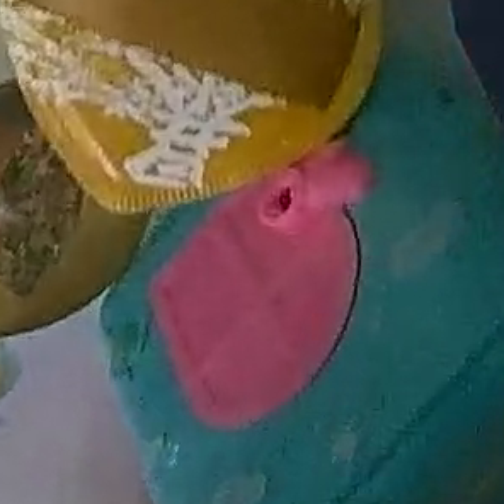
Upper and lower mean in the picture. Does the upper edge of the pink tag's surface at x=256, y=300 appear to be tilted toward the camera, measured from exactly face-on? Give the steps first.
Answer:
Normal (right, down, forward): (-0.78, -0.33, -0.53)
Result: No
